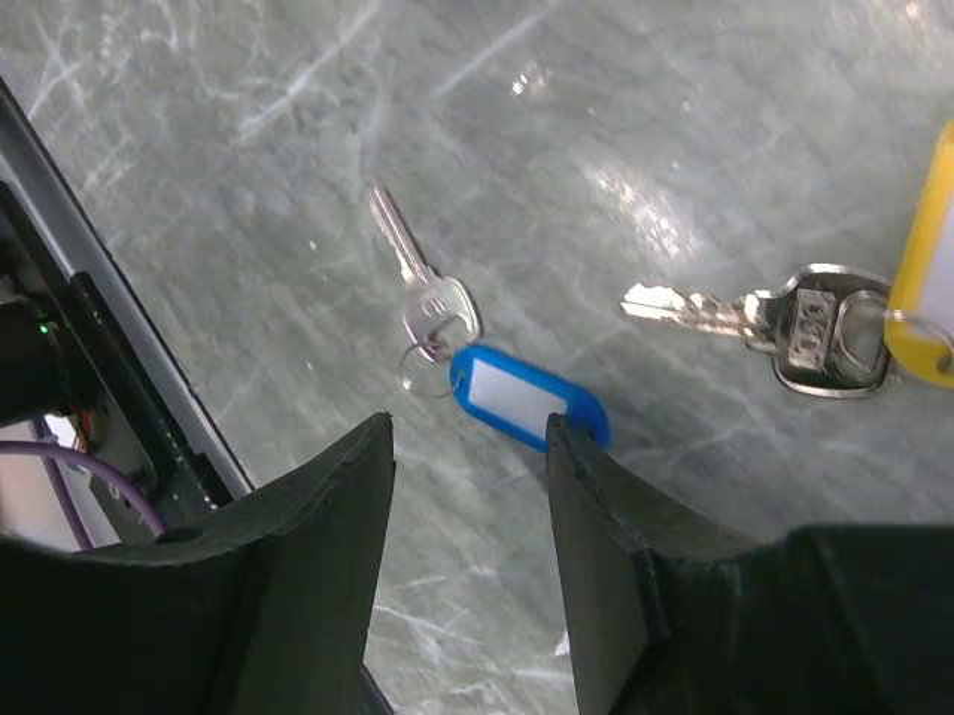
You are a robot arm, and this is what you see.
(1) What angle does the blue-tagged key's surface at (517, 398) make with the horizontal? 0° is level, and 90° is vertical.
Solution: 1°
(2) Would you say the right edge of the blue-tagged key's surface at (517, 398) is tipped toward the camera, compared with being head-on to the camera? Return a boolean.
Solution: true
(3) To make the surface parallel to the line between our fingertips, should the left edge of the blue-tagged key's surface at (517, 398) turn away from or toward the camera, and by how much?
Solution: turn it toward the camera by 34°
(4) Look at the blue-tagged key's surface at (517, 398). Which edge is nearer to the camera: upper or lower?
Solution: the upper edge
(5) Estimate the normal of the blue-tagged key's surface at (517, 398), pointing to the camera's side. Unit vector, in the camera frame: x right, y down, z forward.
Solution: [-0.59, 0.28, -0.76]
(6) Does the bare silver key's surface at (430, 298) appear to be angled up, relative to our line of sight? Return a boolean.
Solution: false
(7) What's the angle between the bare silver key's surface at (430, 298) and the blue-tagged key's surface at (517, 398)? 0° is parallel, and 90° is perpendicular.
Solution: 1°
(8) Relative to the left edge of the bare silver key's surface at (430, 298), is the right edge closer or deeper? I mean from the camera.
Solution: closer
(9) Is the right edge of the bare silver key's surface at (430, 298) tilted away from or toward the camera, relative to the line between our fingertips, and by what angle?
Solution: toward the camera by 34°
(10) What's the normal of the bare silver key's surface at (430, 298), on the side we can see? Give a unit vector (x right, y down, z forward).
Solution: [-0.59, 0.27, -0.76]
